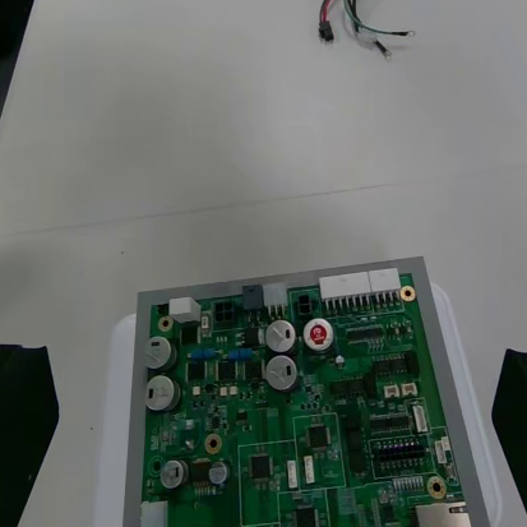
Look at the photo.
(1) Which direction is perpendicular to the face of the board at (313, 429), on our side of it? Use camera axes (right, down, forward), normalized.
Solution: x=-0.16, y=-0.26, z=-0.95
